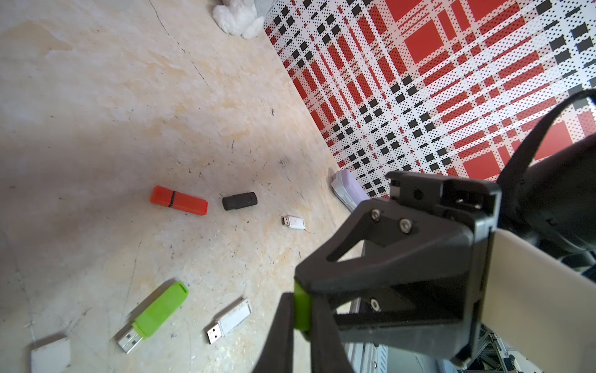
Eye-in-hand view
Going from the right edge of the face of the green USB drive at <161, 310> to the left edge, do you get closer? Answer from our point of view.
Yes

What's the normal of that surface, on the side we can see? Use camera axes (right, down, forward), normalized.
(0.76, -0.36, -0.53)

